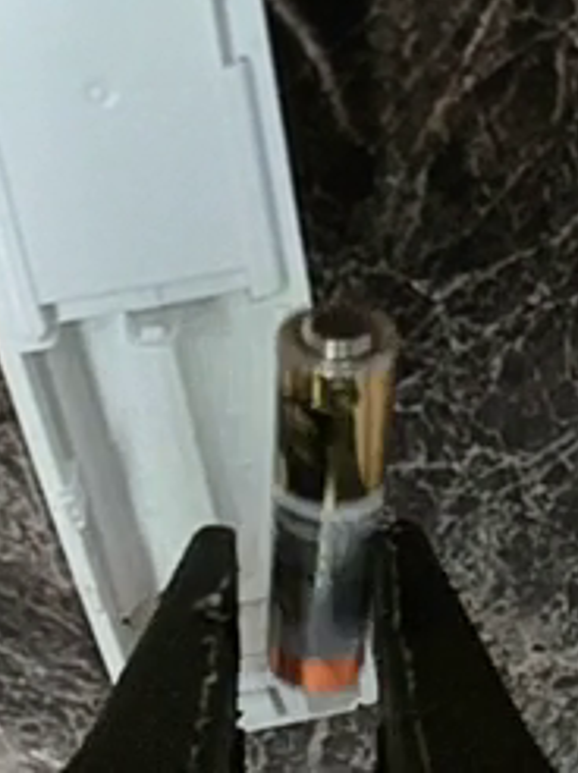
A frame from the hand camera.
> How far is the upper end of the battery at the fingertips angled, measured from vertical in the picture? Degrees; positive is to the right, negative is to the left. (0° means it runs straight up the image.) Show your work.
Ends: upper (334, 306); lower (324, 693)
Result: 2
